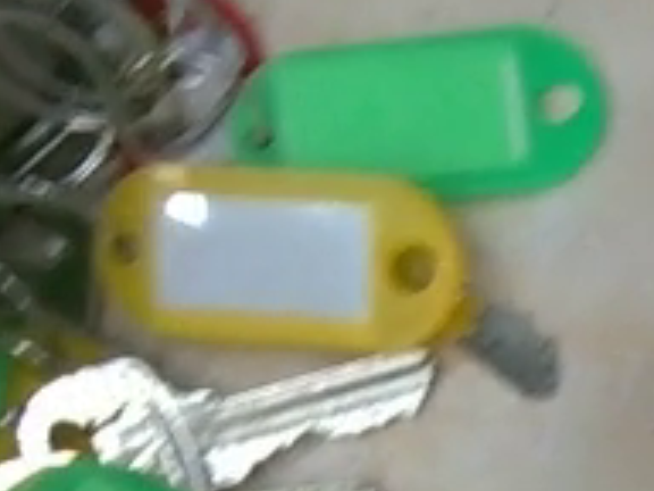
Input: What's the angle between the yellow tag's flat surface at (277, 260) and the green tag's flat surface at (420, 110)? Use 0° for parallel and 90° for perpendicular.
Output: 6°.
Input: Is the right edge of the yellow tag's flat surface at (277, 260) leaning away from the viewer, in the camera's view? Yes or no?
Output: No.
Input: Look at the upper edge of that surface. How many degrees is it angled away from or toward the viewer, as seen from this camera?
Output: Away from the viewer by 15°.
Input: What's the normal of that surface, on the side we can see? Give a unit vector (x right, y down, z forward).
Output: [-0.41, -0.25, -0.88]
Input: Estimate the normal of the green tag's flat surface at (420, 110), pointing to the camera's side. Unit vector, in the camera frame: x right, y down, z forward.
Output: [-0.33, -0.33, -0.89]
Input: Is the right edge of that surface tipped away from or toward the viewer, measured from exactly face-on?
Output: Toward the viewer.
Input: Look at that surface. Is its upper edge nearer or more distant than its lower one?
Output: More distant.
